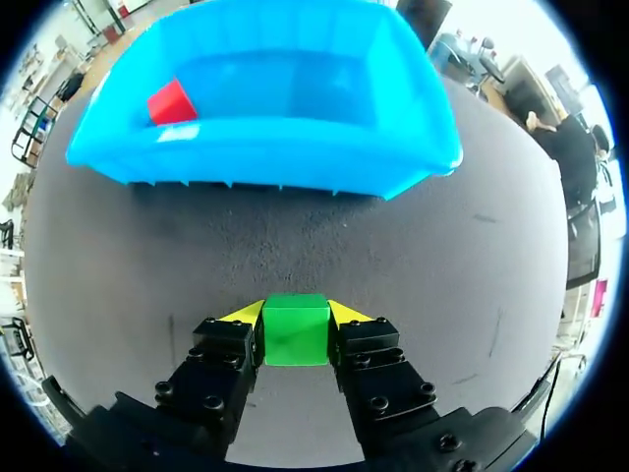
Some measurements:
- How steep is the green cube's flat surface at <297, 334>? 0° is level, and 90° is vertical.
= 1 degree.
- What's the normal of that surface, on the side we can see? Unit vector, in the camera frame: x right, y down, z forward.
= [0.09, -0.08, -0.99]
